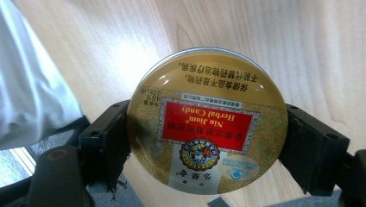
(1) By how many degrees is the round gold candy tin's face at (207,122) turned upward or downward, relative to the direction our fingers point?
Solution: 0°.
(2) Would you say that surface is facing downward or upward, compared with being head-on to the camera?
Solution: Down.
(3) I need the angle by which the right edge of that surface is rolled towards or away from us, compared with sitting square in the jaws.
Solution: 4° towards.
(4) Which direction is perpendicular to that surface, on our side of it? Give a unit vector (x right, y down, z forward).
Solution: x=-0.06, y=0.31, z=-0.95
